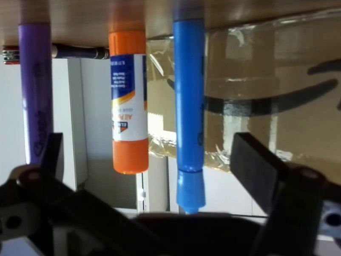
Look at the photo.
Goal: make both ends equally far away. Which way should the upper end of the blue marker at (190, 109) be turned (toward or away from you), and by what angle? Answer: turn it away from me by 7°
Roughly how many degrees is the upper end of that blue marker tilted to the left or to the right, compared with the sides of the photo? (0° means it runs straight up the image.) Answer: left by 1°
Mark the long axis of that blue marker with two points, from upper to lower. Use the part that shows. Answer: (188, 6) and (192, 214)
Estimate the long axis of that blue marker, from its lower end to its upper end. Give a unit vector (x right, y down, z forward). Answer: (-0.02, -0.98, -0.17)
